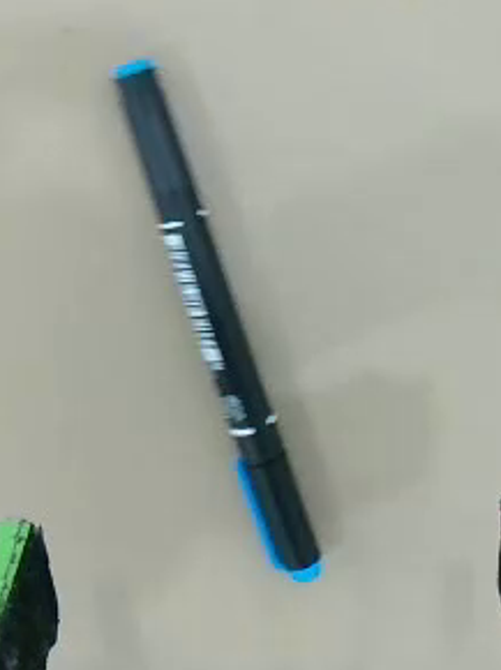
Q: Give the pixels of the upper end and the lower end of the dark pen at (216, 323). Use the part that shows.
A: (129, 63) and (305, 582)
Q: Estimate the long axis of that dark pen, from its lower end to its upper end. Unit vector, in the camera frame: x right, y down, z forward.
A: x=-0.30, y=-0.91, z=-0.29
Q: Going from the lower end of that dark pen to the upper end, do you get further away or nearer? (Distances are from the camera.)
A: Nearer.
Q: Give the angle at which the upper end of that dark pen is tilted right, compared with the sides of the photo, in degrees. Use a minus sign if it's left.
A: -19
